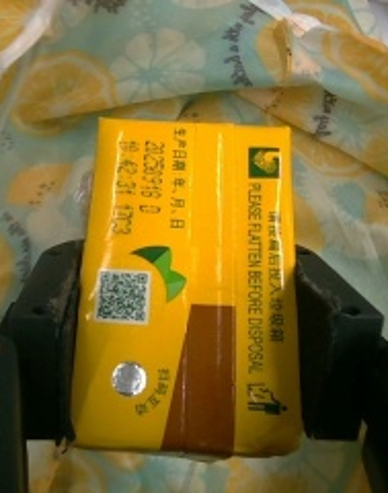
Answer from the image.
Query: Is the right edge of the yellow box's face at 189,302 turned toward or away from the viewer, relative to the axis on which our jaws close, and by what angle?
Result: Toward by 1 deg
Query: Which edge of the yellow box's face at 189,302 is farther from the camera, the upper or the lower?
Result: Upper
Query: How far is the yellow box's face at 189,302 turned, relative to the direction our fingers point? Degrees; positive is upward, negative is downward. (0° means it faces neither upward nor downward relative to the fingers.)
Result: 36
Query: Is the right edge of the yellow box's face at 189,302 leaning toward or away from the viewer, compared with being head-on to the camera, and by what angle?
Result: Away by 6 deg
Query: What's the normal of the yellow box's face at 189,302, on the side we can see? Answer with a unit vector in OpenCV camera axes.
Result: x=0.11, y=-0.32, z=-0.94
